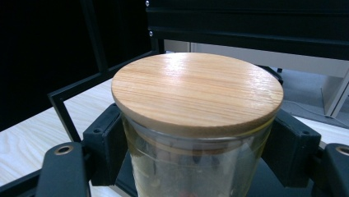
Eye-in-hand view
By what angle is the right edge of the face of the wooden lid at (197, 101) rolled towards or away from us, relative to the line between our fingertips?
0 degrees.
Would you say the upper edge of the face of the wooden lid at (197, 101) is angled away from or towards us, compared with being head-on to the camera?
Away.
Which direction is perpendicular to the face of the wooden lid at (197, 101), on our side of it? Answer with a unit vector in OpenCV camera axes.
(0.00, -0.82, -0.57)
